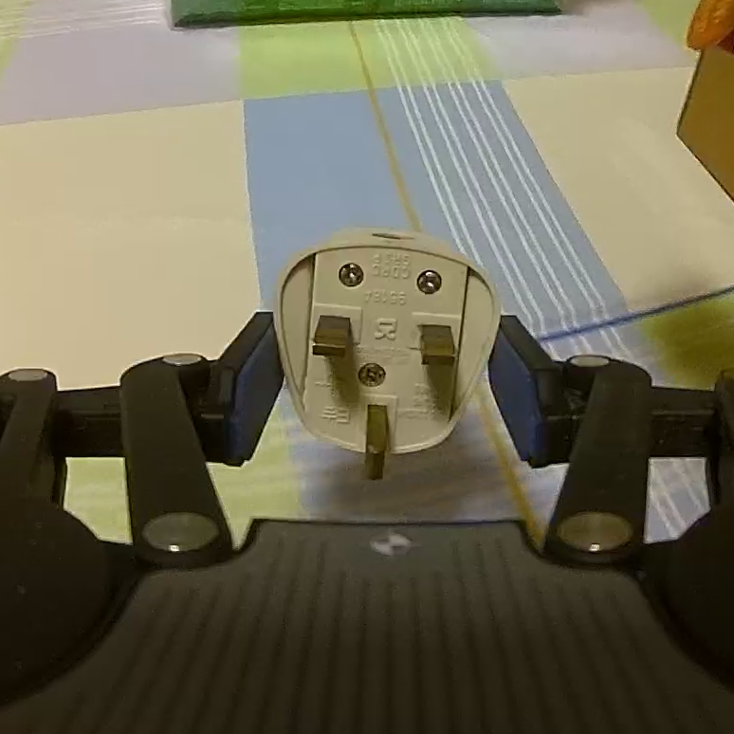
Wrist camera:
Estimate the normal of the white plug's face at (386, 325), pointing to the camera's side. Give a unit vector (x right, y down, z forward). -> [0.01, 0.07, -1.00]
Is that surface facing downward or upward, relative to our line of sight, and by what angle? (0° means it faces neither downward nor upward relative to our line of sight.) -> 1 deg down
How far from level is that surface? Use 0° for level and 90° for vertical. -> 37 deg
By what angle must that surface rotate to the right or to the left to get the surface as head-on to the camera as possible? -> turn it 2 deg left
